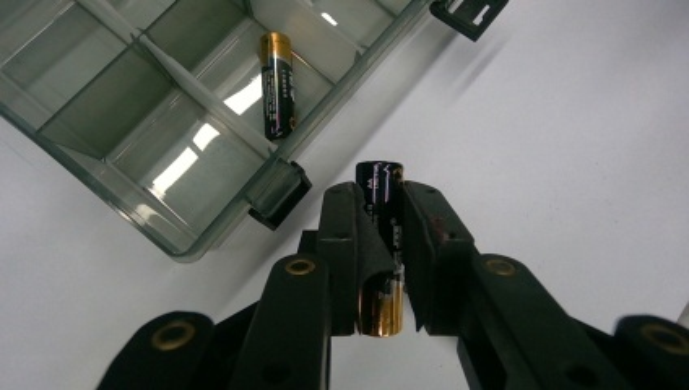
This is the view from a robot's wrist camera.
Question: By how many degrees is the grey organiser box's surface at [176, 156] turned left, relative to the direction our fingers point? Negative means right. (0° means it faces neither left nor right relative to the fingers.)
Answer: -6

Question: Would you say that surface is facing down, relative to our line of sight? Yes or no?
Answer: No

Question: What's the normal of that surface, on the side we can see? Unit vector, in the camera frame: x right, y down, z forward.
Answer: x=0.10, y=-0.13, z=-0.99

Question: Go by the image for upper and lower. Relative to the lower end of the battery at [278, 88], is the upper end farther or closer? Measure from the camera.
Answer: Farther

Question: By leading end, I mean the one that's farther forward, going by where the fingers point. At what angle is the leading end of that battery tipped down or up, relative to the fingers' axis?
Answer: 68° up

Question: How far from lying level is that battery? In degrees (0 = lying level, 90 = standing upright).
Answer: 2°

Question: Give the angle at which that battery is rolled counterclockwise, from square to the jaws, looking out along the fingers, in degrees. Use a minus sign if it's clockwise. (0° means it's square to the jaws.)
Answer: 5

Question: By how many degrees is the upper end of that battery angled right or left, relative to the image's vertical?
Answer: 4° left

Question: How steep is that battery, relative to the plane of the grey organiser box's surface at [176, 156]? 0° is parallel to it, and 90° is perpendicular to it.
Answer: 2°

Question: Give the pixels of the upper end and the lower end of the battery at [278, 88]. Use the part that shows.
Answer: [274, 33] and [281, 138]

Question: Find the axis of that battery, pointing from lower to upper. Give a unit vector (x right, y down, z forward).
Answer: x=-0.08, y=-0.99, z=0.08

